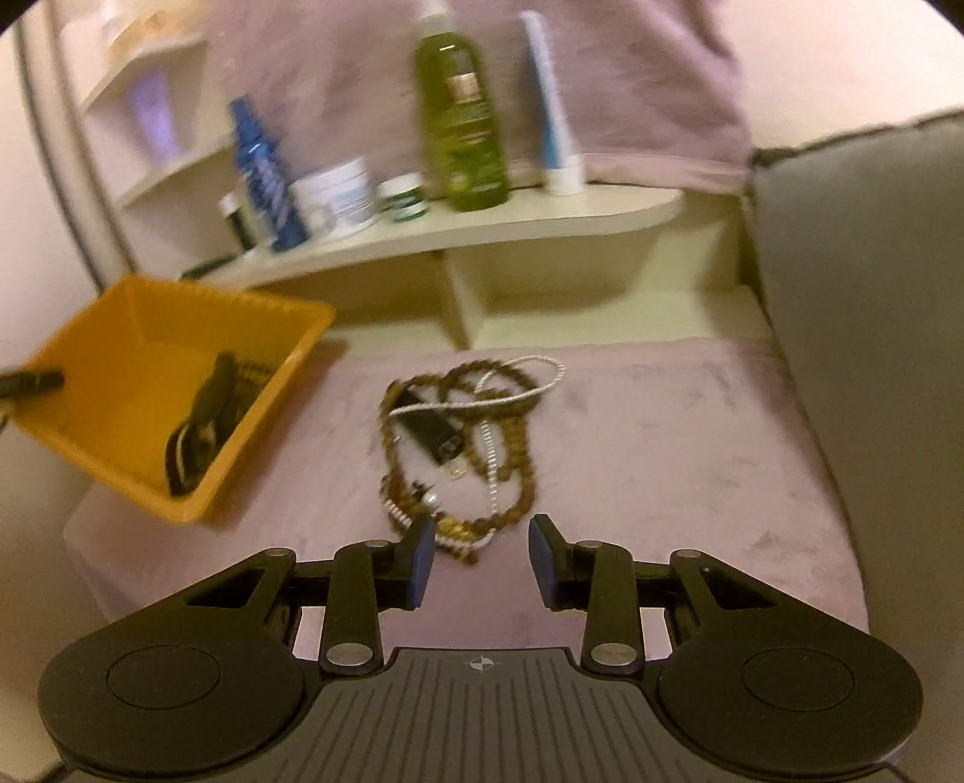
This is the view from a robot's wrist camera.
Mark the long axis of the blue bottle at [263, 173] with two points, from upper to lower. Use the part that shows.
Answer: [236, 99] and [293, 248]
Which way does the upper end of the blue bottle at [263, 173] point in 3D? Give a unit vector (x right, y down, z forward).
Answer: [-0.27, -0.81, -0.52]
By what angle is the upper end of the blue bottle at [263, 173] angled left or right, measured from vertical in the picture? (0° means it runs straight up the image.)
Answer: Left by 21 deg
